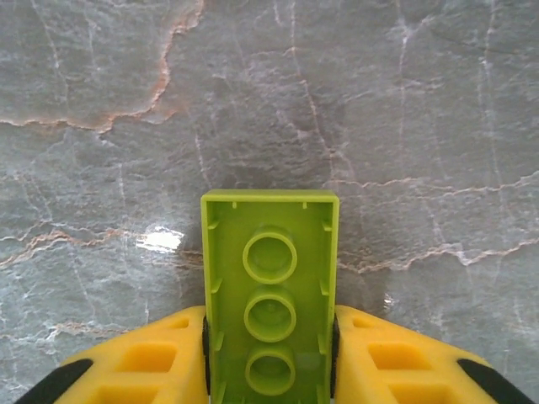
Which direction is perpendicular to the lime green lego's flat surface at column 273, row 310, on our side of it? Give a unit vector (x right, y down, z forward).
x=-0.05, y=0.16, z=-0.99
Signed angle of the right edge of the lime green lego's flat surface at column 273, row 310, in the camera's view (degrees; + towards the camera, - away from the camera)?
3
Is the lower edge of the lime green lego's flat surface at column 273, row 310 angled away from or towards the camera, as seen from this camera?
Away from the camera.
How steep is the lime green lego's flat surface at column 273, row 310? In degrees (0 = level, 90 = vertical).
2°.
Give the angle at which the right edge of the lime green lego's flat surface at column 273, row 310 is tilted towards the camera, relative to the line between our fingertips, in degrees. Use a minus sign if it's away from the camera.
2
